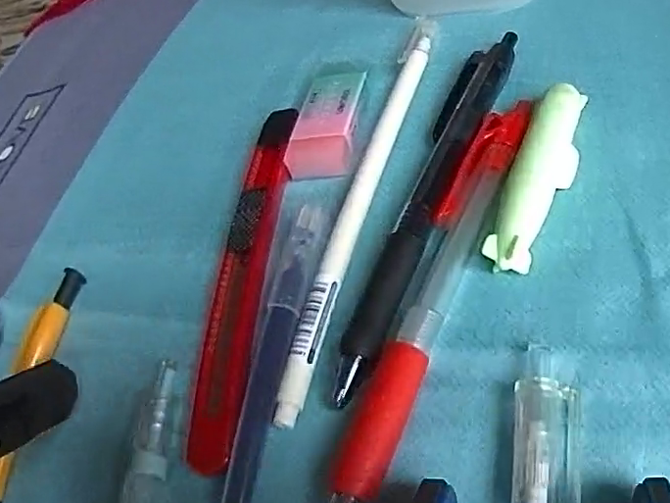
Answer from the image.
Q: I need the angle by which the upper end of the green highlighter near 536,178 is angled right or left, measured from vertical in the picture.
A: 21 degrees right
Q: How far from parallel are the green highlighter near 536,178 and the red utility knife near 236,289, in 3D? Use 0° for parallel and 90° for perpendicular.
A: 19 degrees
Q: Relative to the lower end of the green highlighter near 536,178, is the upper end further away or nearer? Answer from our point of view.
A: further away
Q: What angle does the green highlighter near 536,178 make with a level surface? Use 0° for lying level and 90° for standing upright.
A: 2 degrees
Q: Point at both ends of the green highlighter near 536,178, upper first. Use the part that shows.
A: 573,86 and 501,271
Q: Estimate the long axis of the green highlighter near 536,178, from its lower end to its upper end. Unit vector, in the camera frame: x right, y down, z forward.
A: x=0.42, y=-0.82, z=0.39
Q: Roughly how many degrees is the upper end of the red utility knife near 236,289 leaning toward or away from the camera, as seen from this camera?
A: 31 degrees away from the camera
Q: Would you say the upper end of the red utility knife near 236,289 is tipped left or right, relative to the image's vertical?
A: right
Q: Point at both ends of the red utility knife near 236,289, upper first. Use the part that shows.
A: 286,107 and 207,475
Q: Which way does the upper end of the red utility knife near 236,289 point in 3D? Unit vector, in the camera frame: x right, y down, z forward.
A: x=0.13, y=-0.83, z=0.54
